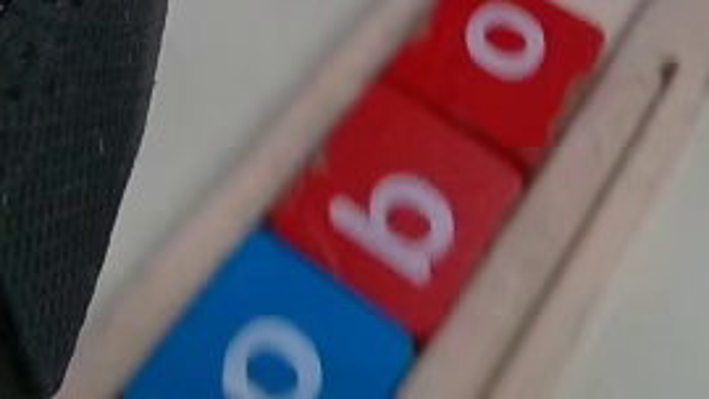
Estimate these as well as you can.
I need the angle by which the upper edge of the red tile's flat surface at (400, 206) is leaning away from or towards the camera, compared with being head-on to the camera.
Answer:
23 deg away from the camera
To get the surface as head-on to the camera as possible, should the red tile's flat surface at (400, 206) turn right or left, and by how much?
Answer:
Turn it 7 deg left
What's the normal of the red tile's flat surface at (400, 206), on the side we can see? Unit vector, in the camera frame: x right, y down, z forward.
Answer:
[0.07, -0.39, -0.92]
